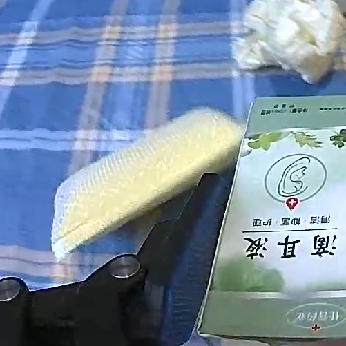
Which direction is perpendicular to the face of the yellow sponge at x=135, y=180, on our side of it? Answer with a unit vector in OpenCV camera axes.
(-0.16, -0.55, -0.82)
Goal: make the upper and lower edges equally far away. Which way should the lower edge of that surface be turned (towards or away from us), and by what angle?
turn it away from us by 33°
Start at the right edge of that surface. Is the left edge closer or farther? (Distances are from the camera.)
farther
